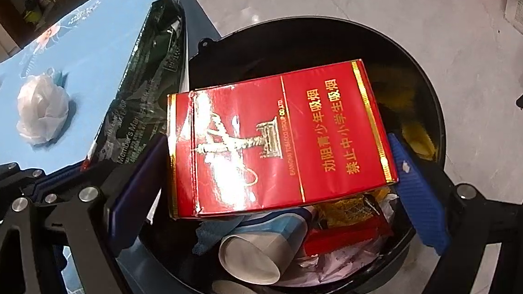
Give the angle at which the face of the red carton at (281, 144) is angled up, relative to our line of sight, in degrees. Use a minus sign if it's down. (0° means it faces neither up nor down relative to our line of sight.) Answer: 16
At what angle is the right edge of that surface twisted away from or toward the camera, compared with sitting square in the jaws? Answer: Toward the camera by 7 degrees
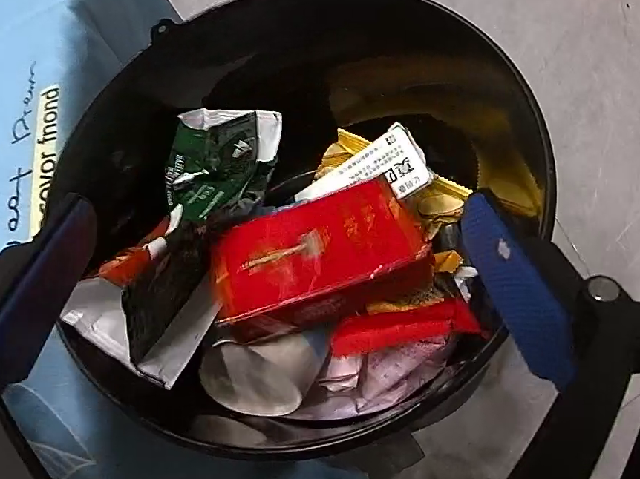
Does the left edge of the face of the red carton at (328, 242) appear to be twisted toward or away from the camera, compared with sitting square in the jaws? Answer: Away from the camera
